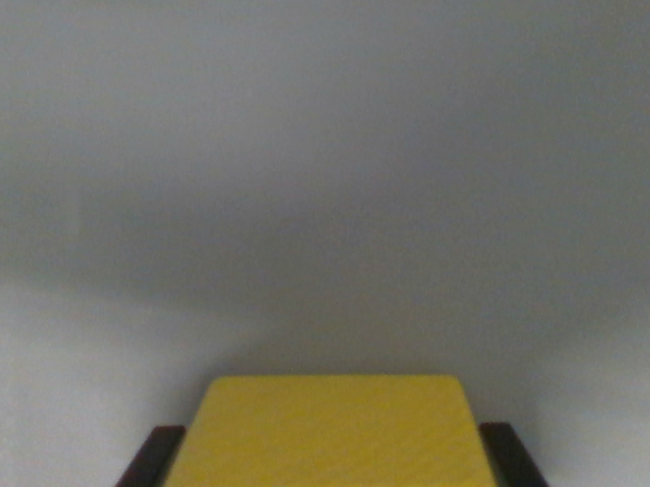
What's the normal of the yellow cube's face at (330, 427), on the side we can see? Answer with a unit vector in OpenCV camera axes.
[-0.01, -0.95, -0.31]
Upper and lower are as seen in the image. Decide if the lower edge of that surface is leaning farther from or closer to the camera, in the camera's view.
closer to the camera
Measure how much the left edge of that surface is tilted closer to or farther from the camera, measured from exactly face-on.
1° farther from the camera
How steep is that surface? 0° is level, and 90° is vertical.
84°
